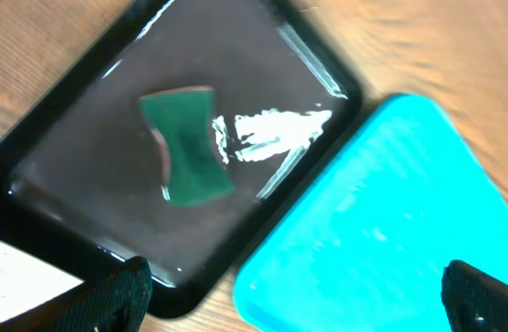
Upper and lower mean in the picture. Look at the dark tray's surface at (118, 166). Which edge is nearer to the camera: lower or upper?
The upper edge
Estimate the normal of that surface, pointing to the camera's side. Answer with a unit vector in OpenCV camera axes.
(0.19, 0.22, -0.96)
